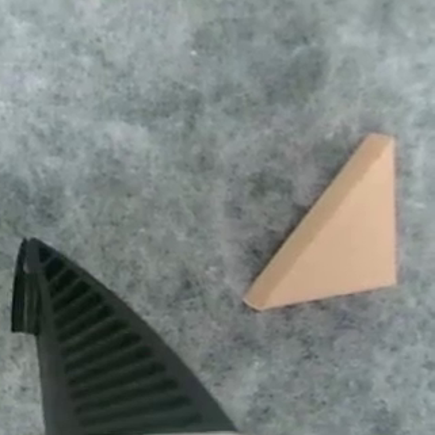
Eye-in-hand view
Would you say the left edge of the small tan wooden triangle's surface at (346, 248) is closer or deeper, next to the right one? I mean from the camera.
closer

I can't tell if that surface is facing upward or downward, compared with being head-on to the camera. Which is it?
down

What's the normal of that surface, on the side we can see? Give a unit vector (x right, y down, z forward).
(0.43, 0.20, -0.88)

